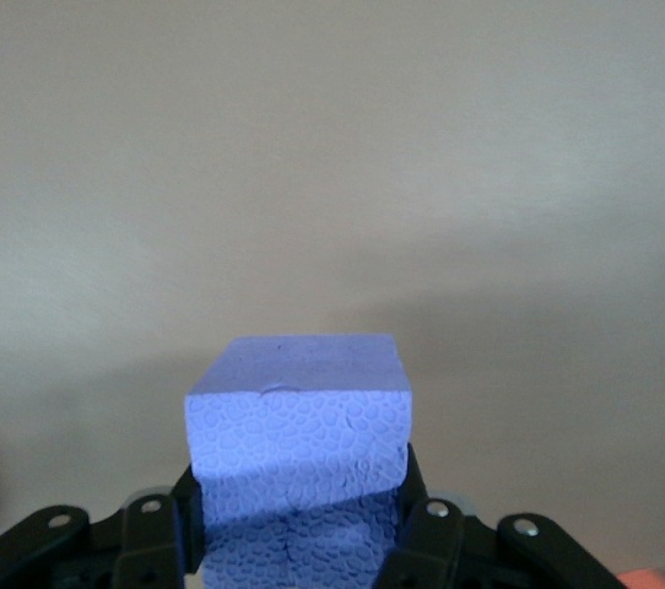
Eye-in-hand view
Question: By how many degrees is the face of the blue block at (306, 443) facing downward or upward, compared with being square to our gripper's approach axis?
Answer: down by 4 degrees

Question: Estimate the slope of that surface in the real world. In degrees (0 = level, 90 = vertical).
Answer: 8 degrees

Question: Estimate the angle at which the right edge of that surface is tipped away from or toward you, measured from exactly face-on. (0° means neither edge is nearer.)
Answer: toward by 4 degrees

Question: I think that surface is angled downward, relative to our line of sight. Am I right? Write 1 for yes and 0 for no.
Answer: 1

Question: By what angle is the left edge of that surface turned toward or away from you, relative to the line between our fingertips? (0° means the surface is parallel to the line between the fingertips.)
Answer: 0 degrees

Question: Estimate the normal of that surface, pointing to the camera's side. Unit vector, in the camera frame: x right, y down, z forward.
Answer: x=-0.02, y=0.15, z=-0.99

